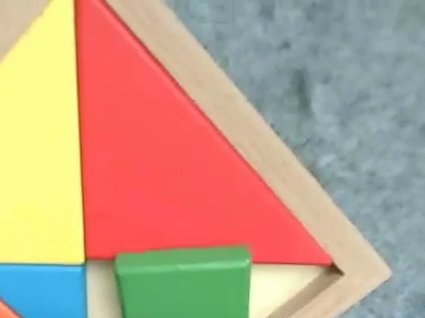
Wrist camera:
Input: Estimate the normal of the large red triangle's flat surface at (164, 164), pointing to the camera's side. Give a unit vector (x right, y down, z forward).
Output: x=0.12, y=0.17, z=-0.98
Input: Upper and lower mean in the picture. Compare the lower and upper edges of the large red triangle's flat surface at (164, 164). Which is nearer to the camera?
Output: The upper edge.
